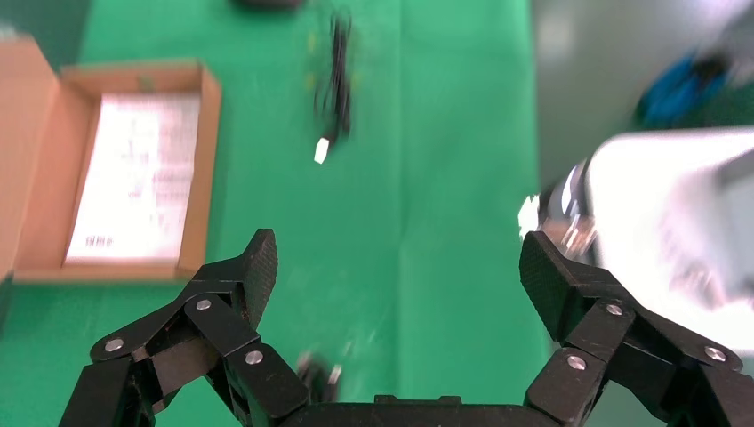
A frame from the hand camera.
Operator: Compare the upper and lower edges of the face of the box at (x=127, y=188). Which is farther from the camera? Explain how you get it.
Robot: Normal (right, down, forward): [-0.06, -0.25, -0.97]
Result: The upper edge
